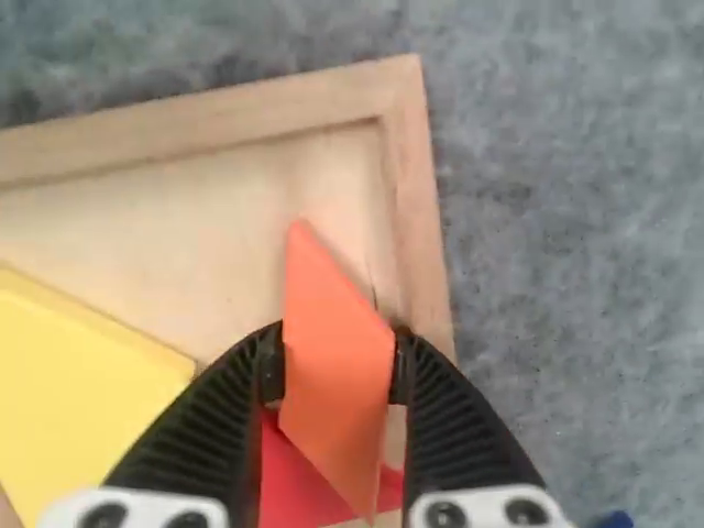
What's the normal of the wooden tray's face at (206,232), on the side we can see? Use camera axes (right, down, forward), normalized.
(0.11, 0.37, -0.92)
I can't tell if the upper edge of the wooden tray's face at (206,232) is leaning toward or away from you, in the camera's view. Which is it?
Toward
